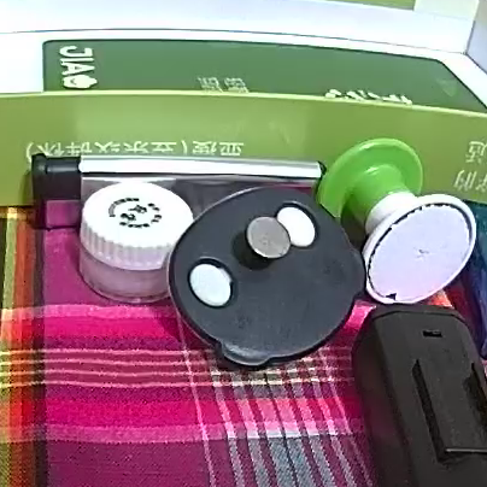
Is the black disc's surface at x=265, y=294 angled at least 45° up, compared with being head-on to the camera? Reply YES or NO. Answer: NO
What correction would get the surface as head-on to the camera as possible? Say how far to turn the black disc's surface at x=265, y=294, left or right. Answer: turn it 16° left
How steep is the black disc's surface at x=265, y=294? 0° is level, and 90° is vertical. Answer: 27°
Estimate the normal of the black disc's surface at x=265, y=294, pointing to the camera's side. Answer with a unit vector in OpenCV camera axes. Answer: (0.22, -0.44, -0.87)
